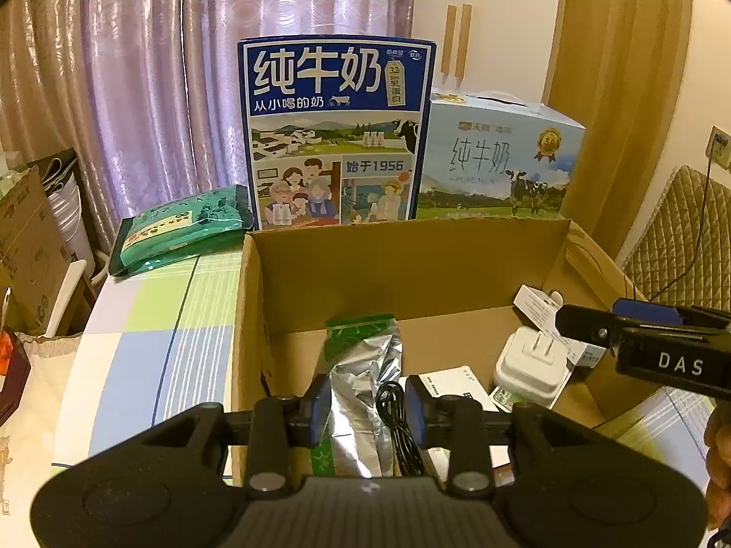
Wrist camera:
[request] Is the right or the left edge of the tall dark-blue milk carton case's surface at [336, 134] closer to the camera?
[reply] left
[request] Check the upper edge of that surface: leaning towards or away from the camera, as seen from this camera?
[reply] towards
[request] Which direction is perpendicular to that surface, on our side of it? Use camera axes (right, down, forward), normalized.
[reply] [0.21, 0.64, -0.74]
